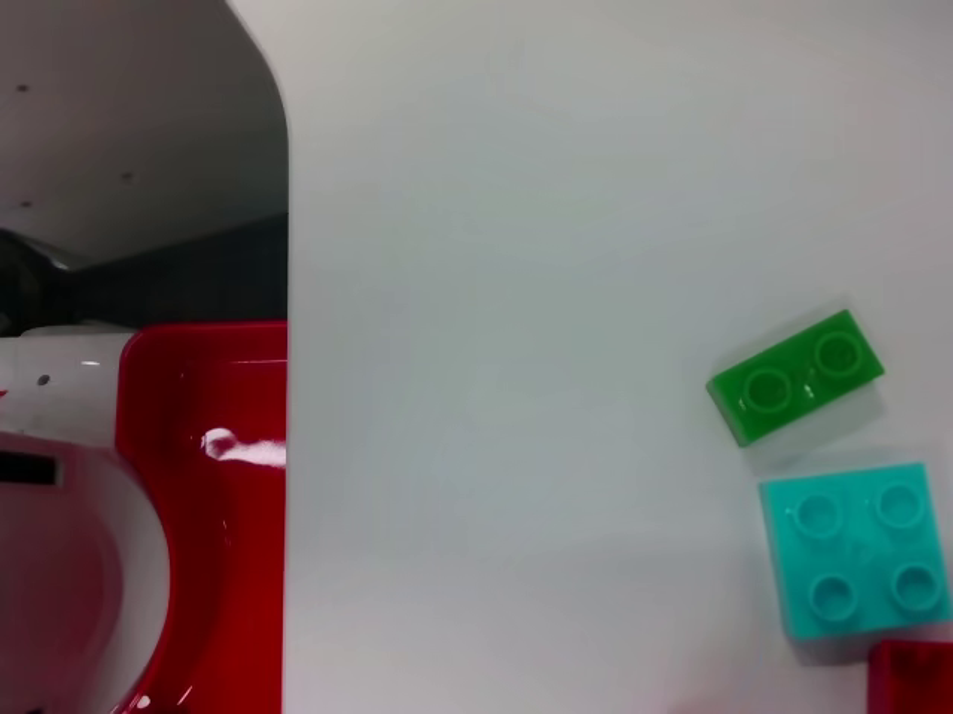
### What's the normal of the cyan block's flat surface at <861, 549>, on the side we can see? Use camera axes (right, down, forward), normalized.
[-0.11, -0.19, -0.97]

